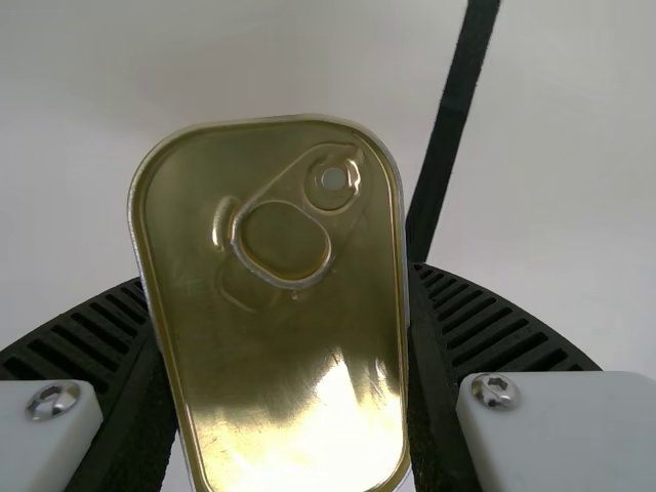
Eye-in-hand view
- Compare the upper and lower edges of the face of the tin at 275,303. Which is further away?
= lower
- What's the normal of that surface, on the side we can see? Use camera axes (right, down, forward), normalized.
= (0.12, 0.13, -0.98)
